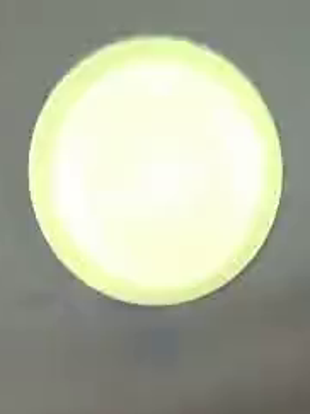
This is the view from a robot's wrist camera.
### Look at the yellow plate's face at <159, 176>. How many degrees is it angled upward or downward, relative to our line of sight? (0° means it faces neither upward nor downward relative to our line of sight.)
6 degrees up.

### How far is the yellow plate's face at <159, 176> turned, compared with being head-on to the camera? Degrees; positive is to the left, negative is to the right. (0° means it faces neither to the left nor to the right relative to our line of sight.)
4

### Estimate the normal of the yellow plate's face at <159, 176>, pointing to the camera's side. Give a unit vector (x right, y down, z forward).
[-0.08, -0.07, -0.99]

